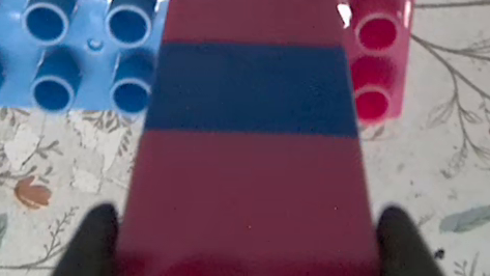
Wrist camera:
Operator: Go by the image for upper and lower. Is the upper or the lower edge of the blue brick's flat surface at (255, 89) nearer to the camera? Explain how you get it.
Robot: Normal (right, down, forward): (0.03, -0.74, -0.68)
Result: lower
